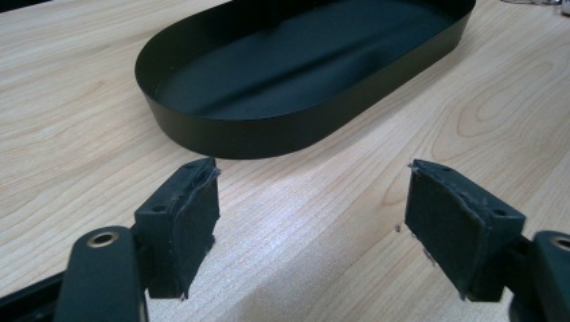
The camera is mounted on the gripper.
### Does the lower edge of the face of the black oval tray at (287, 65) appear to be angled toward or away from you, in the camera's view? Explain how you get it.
Normal (right, down, forward): x=-0.03, y=-0.65, z=-0.76
Result: toward me

